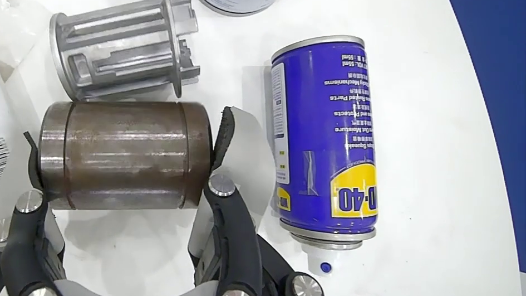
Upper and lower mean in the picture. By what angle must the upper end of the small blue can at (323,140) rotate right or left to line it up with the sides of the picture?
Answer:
Turn it 4 degrees right
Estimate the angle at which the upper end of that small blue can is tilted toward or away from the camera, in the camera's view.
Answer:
1 degree away
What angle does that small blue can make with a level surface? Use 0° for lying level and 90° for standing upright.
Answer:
1 degree
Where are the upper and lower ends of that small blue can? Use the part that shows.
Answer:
(314,38) and (330,248)
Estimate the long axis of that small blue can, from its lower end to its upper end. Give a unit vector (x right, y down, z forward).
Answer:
x=-0.04, y=-1.00, z=-0.01
